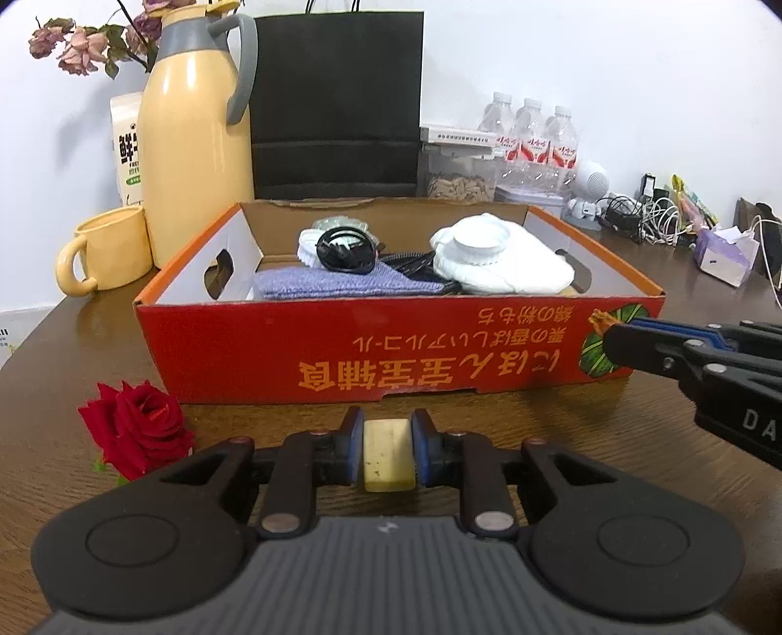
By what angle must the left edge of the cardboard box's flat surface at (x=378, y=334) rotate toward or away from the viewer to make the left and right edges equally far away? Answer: turn it 6° away from the viewer
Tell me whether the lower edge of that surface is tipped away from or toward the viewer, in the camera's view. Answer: away
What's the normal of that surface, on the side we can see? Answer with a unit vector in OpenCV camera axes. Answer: x=0.11, y=0.54, z=-0.83
